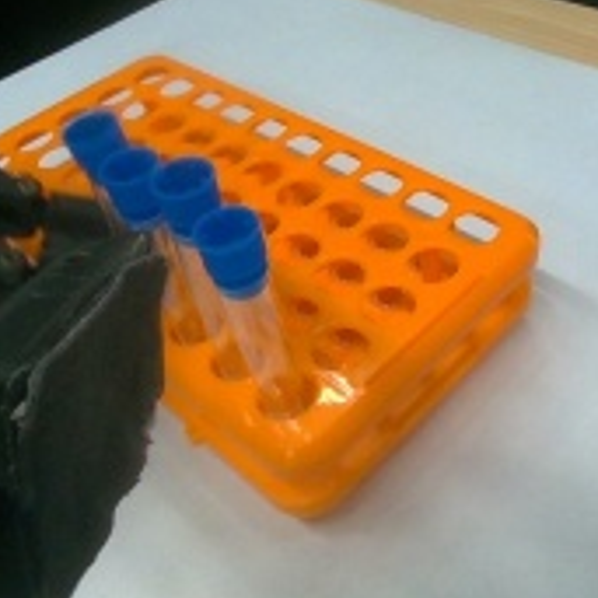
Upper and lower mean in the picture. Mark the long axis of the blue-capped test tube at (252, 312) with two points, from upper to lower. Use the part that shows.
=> (218, 209) and (287, 416)
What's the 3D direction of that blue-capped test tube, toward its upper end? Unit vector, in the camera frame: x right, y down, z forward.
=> [-0.15, -0.59, -0.80]
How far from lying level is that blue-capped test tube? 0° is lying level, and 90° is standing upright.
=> 82°.
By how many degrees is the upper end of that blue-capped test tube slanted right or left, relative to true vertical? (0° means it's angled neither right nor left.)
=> 0°.
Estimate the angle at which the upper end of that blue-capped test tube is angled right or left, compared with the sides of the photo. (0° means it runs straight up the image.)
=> 19° left.
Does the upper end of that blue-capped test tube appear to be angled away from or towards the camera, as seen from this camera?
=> Towards.
